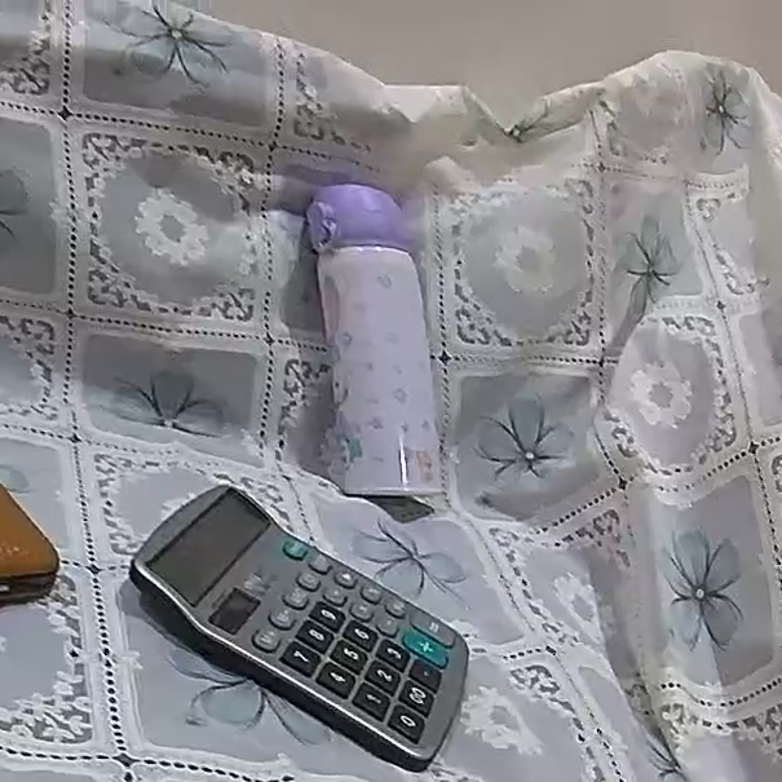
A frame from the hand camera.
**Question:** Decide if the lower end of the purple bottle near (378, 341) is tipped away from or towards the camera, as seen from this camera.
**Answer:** towards the camera

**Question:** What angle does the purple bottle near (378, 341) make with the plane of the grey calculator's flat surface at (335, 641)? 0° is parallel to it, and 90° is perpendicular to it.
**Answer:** 57°

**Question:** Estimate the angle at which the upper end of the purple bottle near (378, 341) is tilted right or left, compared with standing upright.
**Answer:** 25° left

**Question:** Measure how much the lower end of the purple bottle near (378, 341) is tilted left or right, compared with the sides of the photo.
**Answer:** 6° right

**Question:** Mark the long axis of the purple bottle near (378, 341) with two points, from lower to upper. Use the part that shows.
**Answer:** (388, 501) and (356, 183)

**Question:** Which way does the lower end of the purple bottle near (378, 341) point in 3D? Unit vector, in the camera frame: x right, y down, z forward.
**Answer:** (0.02, 0.99, -0.11)

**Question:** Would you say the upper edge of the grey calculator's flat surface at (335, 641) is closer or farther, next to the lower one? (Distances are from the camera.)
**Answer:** farther

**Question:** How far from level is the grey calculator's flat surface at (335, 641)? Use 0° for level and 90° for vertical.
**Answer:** 3°

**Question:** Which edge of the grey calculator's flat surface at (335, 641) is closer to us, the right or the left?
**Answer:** the left edge

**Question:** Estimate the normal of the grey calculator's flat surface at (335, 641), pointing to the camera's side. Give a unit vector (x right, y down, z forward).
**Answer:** (0.39, -0.88, -0.27)

